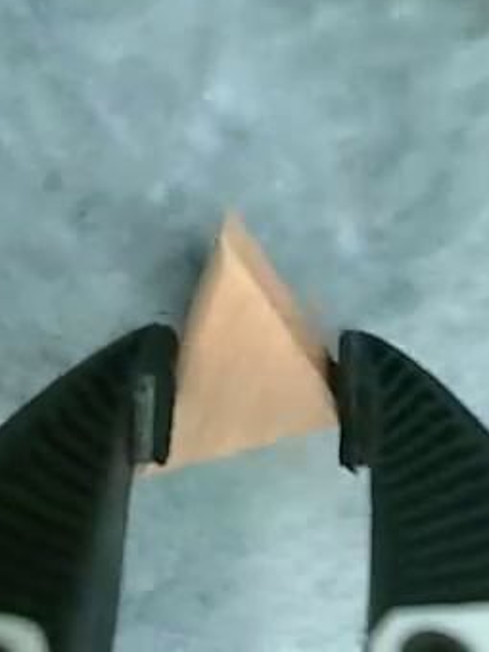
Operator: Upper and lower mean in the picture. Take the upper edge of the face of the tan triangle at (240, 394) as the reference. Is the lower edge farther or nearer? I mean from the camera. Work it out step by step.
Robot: Normal (right, down, forward): [-0.12, 0.53, -0.84]
Result: Farther
